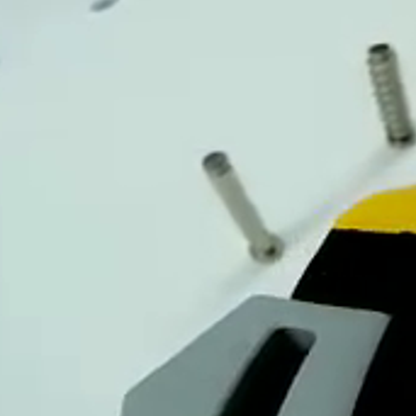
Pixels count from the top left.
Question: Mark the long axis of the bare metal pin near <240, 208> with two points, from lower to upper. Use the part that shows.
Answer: <274, 261> and <210, 153>

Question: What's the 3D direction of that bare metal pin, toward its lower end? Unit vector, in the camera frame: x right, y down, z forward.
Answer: [0.39, 0.64, 0.66]

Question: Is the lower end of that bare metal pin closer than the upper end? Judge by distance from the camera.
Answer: No.

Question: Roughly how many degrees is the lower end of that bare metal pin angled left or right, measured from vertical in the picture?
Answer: 31 degrees right.

